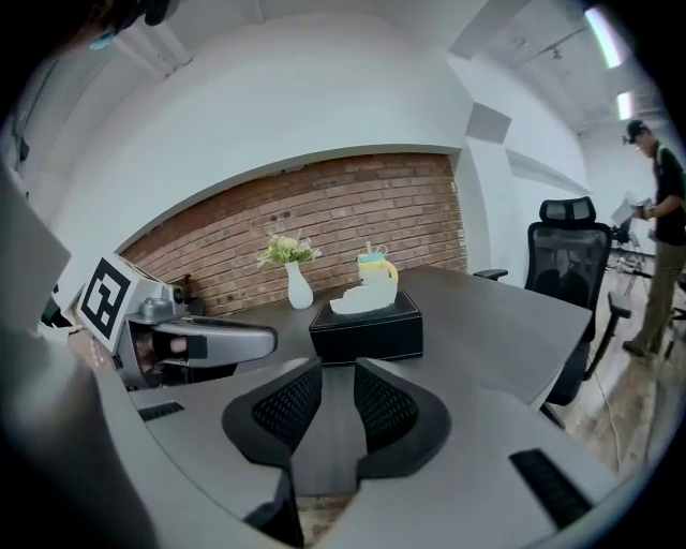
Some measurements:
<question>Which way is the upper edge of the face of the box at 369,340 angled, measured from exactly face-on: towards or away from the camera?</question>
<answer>towards</answer>
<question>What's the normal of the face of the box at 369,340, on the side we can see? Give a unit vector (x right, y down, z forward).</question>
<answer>[-0.13, 0.18, -0.97]</answer>
